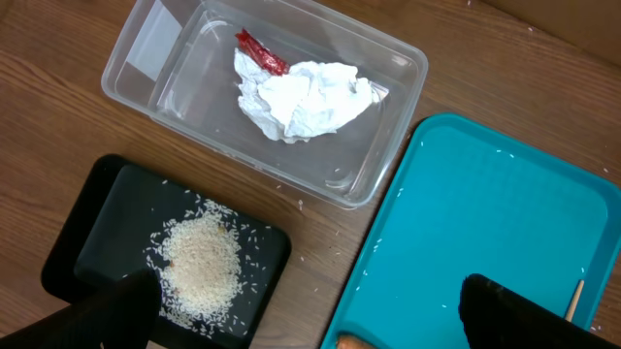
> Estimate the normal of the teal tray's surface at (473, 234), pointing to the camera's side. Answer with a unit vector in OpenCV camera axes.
(-0.01, -0.08, -1.00)
